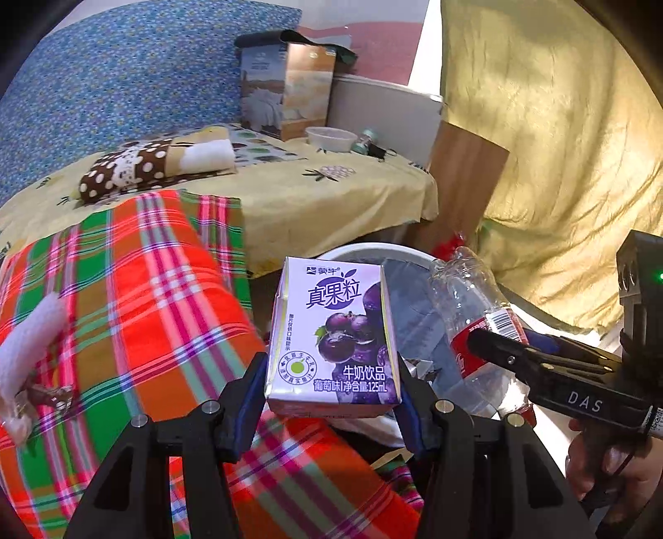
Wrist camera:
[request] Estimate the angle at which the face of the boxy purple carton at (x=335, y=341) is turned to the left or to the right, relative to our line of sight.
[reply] To the right by 6 degrees
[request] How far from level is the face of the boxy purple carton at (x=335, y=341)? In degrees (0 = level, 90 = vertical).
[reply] 10 degrees
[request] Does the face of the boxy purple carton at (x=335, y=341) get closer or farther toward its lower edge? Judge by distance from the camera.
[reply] Closer
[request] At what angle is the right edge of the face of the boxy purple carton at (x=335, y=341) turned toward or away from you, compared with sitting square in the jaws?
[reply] Away from me by 3 degrees
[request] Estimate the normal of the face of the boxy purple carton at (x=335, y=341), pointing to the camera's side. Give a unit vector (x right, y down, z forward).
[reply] (0.08, -0.69, -0.72)
